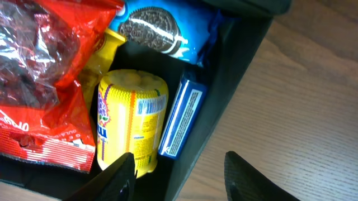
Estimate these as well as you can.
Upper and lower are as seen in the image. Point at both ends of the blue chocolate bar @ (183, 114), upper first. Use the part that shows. (197, 73) and (168, 157)
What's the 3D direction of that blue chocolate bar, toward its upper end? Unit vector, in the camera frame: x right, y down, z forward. (0.29, -0.87, -0.39)
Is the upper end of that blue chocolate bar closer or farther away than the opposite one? Closer
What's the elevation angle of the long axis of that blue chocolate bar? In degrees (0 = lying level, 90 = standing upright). 2°
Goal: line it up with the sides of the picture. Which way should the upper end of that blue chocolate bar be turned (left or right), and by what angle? Turn it 19° left
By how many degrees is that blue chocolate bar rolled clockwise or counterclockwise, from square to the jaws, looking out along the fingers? 16° clockwise
